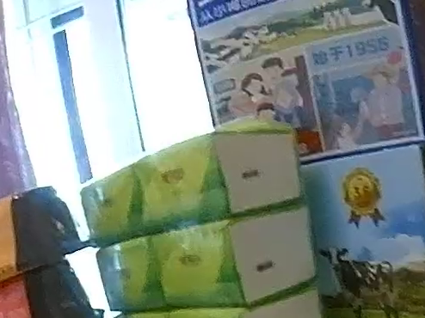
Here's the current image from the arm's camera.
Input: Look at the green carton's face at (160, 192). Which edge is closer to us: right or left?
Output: Right
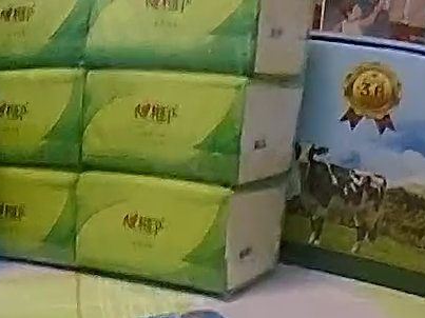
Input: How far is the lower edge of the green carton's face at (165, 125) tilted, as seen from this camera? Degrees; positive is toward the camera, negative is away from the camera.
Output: -3
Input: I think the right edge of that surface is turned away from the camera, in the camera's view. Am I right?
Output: No
